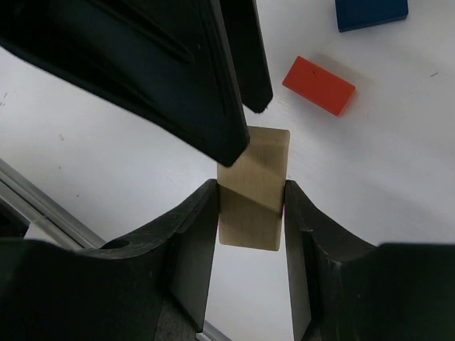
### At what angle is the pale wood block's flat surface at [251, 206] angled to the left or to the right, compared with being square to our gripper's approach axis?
7° to the left

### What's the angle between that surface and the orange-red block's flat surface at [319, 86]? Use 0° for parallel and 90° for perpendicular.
22°

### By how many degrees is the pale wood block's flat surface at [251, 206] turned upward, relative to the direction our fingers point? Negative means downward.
29

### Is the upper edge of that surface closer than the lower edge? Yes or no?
yes

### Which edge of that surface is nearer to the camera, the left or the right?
the right edge

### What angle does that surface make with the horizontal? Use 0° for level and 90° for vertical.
21°

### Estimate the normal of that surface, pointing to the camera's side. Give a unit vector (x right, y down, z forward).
(-0.21, 0.42, -0.88)

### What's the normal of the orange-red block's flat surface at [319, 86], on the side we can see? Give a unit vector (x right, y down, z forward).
(-0.40, 0.09, -0.91)

